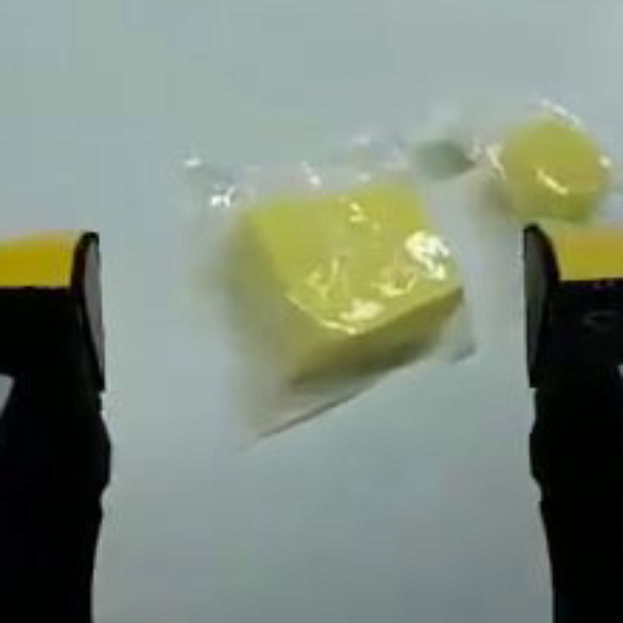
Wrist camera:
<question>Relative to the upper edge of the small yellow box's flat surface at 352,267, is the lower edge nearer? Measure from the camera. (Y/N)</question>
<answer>Y</answer>
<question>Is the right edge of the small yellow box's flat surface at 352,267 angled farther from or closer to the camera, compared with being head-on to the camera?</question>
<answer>Farther from the camera.</answer>
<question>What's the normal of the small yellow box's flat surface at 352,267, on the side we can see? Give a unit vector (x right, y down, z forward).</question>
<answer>x=0.34, y=-0.44, z=-0.83</answer>
